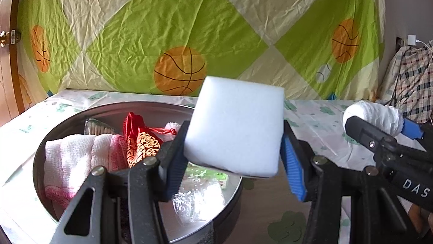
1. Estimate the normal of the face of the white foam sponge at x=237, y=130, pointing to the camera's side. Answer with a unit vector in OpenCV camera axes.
[-0.04, -0.38, -0.92]
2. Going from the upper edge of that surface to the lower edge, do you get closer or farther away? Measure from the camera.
Closer
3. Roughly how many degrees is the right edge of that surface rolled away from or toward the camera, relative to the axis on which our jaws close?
Away from the camera by 2 deg
